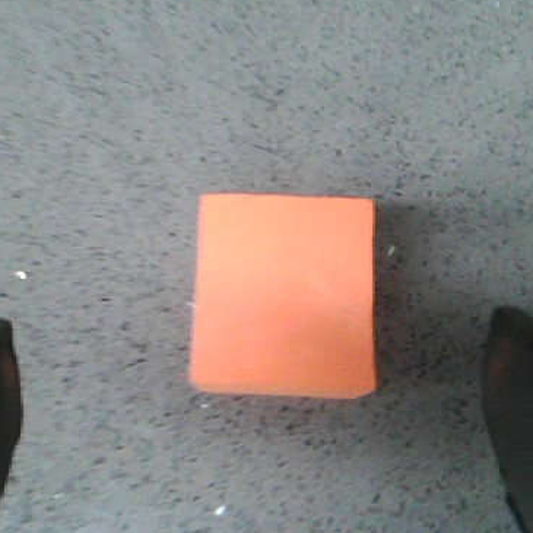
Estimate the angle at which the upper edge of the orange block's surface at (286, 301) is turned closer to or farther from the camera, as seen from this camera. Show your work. Normal (right, down, forward): [0.02, -0.24, -0.97]
Result: 11 degrees farther
